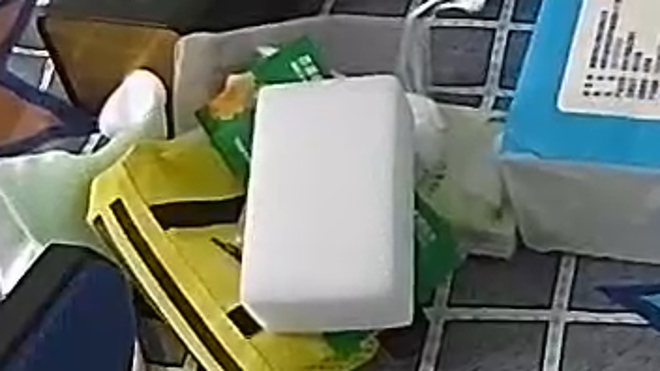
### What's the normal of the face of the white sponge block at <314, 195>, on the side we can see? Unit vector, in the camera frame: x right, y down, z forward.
x=-0.34, y=-0.41, z=-0.85

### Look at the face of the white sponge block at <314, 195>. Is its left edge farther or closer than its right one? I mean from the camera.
Farther

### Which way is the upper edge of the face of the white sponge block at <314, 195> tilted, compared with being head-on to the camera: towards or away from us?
Away

